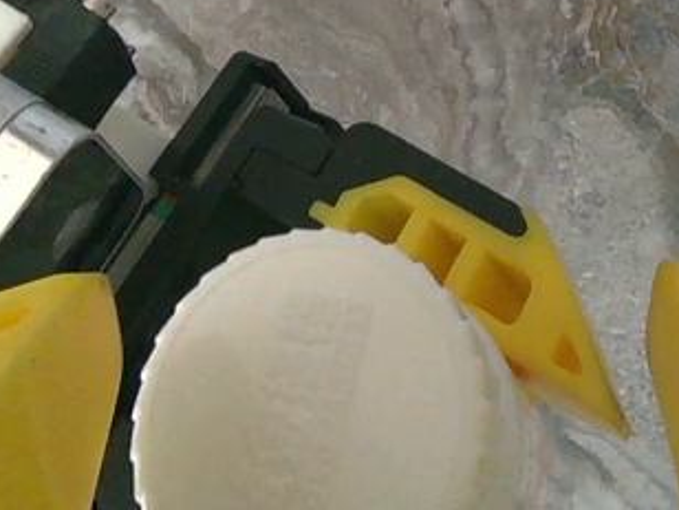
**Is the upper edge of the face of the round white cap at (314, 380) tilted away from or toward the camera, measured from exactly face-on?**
Away

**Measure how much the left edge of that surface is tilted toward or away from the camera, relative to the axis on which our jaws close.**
5° away

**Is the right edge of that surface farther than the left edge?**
No

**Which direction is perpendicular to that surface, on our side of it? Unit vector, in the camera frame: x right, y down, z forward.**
x=-0.14, y=-0.32, z=-0.94

